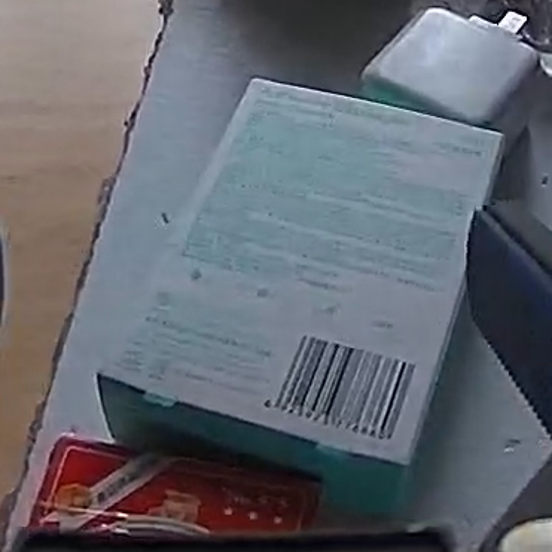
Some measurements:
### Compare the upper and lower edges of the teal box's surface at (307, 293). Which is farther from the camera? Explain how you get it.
Normal (right, down, forward): x=-0.02, y=-0.58, z=-0.81
Result: Upper

